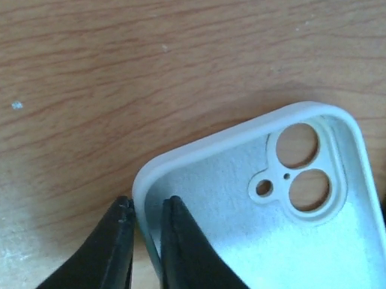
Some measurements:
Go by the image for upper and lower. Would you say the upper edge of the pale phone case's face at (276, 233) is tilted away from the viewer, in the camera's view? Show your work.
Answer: Normal (right, down, forward): (0.28, 0.28, -0.92)
Result: no
